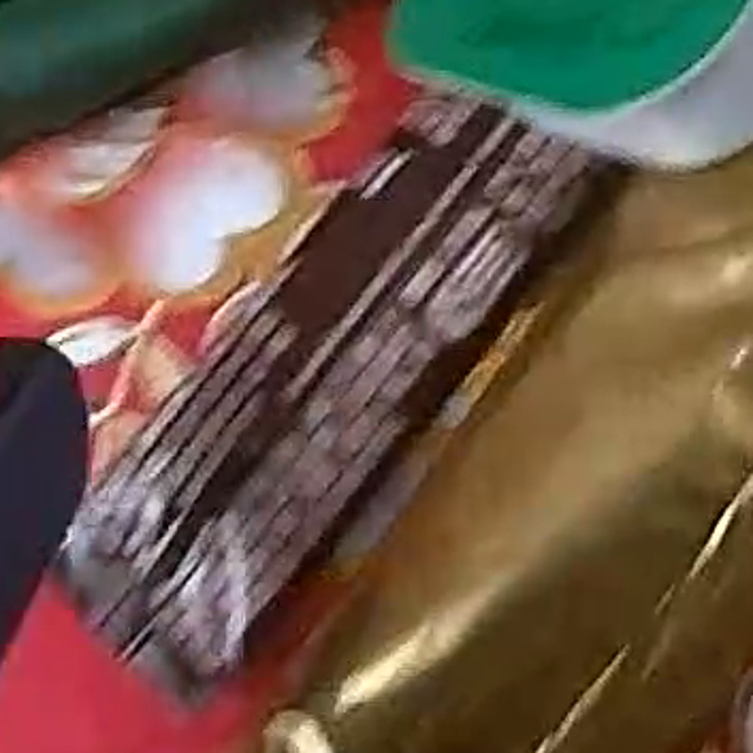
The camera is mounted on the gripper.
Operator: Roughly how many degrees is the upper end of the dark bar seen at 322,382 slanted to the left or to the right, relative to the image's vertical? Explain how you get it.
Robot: Ends: upper 535,110; lower 107,650
Result: Right by 38°
